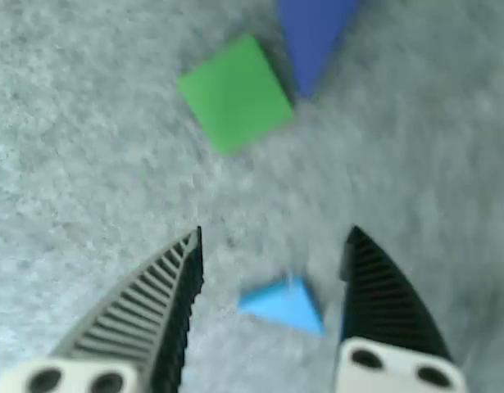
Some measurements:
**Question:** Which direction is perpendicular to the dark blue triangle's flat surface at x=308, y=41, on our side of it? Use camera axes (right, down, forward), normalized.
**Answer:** (-0.03, 0.36, -0.93)

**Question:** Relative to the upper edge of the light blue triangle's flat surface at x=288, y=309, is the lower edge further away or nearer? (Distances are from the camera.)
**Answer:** further away

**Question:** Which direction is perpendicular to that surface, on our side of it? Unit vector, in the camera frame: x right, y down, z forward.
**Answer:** (0.06, 0.51, -0.86)

